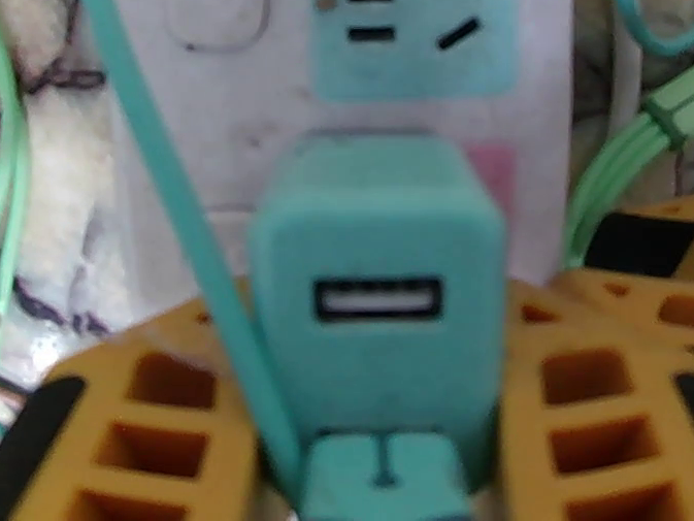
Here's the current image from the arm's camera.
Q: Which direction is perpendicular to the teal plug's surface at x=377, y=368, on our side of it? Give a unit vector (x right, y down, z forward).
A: x=0.06, y=0.29, z=-0.96
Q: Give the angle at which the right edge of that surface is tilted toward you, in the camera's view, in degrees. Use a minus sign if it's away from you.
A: -6
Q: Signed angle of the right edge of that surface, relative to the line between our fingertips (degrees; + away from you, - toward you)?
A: 3
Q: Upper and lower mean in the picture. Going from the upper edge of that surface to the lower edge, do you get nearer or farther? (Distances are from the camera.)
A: Farther
